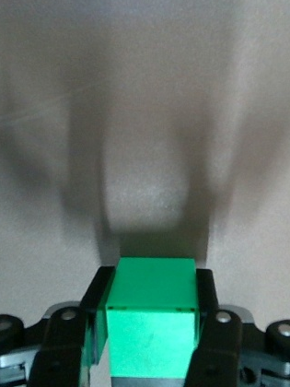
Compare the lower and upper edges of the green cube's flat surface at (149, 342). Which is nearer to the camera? the upper edge
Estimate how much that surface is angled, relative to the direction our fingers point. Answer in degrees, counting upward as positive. -7
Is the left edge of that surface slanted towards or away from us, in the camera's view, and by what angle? 4 degrees away from us
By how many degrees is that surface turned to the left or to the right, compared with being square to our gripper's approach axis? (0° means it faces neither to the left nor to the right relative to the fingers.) 1 degree to the right
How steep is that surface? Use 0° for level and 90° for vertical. 10 degrees
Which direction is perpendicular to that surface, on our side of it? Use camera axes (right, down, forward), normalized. (-0.07, 0.28, -0.96)
